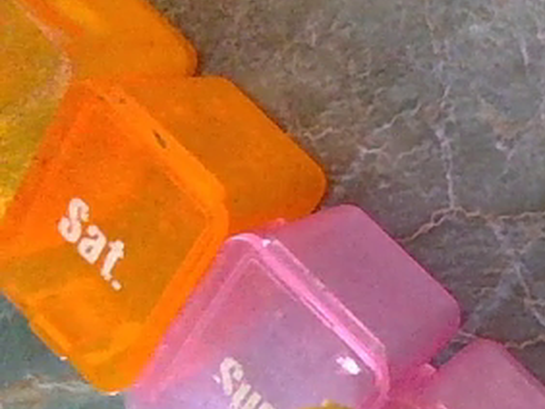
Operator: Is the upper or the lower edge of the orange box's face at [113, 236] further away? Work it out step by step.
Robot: Normal (right, down, forward): x=-0.62, y=0.22, z=-0.75
Result: the lower edge
